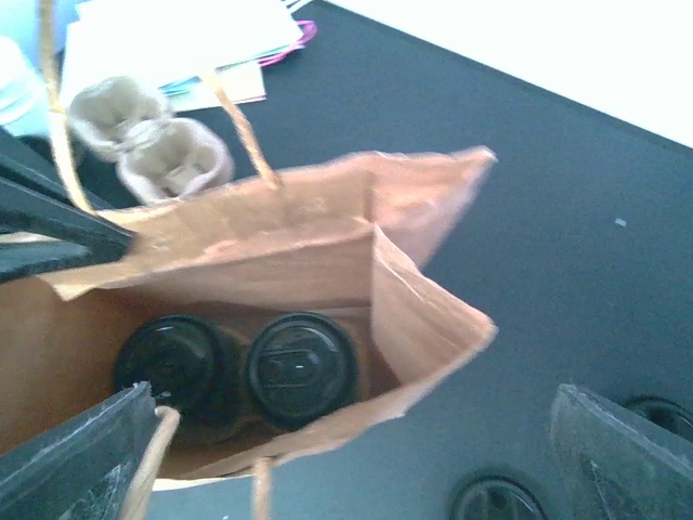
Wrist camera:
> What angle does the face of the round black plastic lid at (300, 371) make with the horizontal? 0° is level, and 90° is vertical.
4 degrees
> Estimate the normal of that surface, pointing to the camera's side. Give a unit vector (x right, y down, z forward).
[-0.04, -0.37, -0.93]
